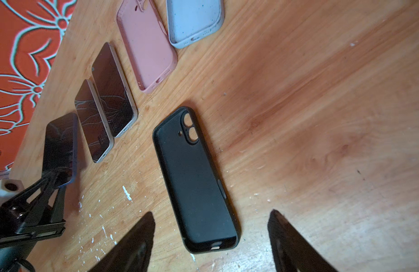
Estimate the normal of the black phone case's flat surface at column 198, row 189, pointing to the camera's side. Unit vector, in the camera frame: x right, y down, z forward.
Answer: (-0.50, 0.02, -0.87)
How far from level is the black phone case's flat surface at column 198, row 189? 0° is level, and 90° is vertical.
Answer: 0 degrees
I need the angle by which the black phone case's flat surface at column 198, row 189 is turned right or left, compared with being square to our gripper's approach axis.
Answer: left by 32 degrees
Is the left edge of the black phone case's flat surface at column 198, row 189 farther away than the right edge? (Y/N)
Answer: Y
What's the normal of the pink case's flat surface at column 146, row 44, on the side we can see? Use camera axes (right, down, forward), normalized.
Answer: (-0.51, 0.04, -0.86)
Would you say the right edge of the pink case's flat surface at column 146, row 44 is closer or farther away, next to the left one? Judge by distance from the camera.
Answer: closer
